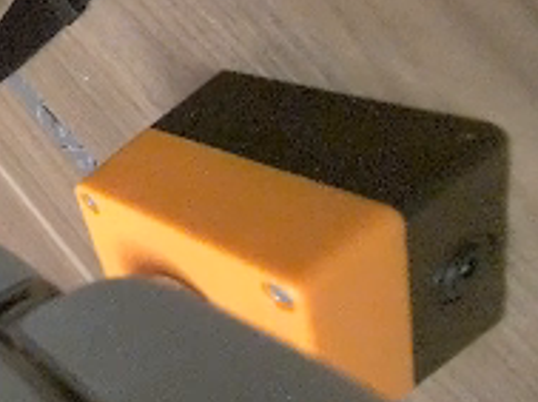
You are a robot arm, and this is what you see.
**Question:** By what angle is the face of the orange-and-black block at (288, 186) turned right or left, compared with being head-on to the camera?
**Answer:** left by 8°

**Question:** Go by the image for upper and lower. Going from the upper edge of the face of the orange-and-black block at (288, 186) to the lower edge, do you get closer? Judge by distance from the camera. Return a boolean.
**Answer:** true

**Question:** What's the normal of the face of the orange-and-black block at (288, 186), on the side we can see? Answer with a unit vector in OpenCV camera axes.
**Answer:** x=-0.10, y=-0.72, z=-0.68

